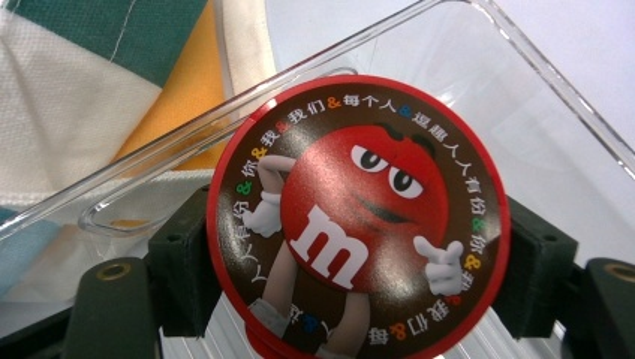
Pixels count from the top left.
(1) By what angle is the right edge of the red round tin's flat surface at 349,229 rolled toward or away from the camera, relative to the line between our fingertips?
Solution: Toward by 1 degree.
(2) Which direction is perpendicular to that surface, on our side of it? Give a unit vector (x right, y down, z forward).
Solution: [-0.01, -0.24, -0.97]
